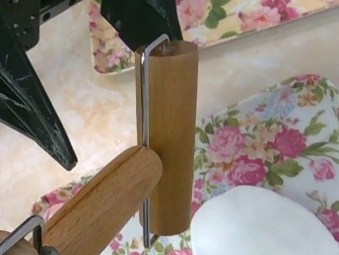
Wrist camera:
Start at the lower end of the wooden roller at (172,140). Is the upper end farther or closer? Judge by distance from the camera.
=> closer
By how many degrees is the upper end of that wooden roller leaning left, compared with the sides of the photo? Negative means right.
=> 1
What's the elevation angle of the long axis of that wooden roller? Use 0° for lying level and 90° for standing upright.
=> 37°
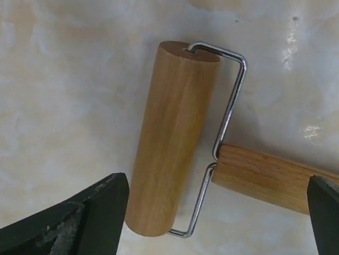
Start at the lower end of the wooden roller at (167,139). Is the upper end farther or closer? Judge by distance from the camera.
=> closer
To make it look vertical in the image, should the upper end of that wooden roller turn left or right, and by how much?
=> turn it 13° left
